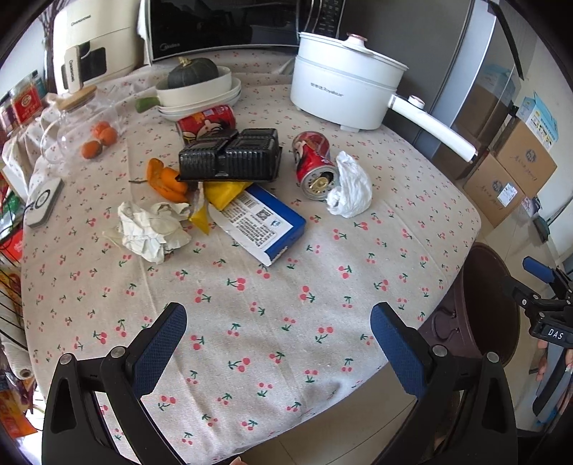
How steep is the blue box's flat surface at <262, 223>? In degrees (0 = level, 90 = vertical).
3 deg
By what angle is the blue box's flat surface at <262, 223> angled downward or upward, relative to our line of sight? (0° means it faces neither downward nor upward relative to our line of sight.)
37 deg upward
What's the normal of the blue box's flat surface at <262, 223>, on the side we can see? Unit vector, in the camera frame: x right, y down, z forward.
x=0.10, y=-0.56, z=-0.82
